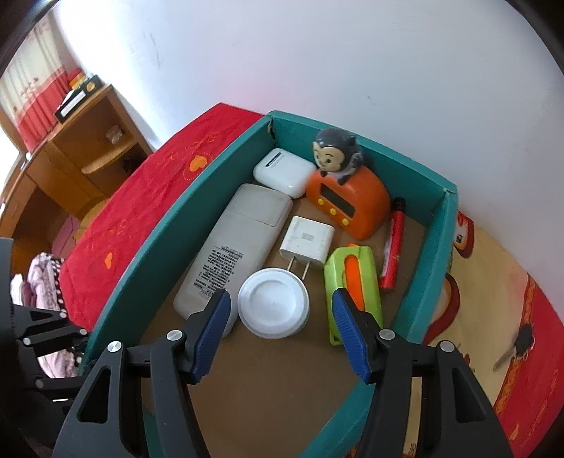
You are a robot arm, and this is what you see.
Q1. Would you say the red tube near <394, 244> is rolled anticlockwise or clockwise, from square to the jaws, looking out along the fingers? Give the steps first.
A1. Ends: upper <400, 197>; lower <384, 290>
Axis, lower to upper (right, down, forward): [0.37, -0.85, 0.37]
Fingers: [0.00, -0.22, 0.98]
Result: clockwise

